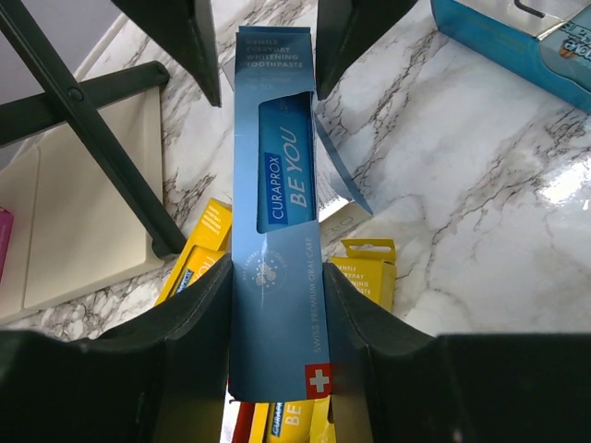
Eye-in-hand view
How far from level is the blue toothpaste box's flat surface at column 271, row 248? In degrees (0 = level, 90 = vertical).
35 degrees
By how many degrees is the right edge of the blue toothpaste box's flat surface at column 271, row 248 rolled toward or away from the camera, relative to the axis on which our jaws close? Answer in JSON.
{"direction": "away", "degrees": 5}
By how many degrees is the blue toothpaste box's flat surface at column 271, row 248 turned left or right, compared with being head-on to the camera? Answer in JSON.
{"direction": "right", "degrees": 1}
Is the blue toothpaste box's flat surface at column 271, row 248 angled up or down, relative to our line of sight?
up
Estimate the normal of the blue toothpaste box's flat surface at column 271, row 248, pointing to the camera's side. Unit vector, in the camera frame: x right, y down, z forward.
[0.07, -0.34, -0.94]
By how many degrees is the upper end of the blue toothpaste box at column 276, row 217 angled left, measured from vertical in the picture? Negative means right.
0
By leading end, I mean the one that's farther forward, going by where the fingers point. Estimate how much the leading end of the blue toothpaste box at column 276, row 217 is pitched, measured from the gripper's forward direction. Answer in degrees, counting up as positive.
20
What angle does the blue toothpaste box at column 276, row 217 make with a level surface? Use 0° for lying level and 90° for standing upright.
5 degrees
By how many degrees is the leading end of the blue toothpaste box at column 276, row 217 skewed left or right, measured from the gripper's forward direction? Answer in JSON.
{"direction": "left", "degrees": 1}
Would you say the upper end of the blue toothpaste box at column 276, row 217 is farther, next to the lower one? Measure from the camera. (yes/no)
yes
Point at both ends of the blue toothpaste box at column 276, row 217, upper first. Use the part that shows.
column 276, row 28 and column 277, row 401
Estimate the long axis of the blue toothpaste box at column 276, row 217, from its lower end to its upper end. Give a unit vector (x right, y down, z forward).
[-0.02, -0.94, 0.35]
